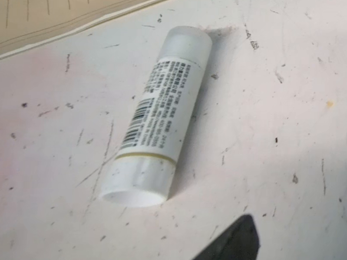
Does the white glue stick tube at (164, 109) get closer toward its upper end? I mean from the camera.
no
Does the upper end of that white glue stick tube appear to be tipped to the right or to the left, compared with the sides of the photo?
right
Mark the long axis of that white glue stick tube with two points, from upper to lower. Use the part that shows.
(193, 27) and (130, 206)
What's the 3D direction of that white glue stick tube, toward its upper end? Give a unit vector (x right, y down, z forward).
x=0.20, y=-0.88, z=0.43
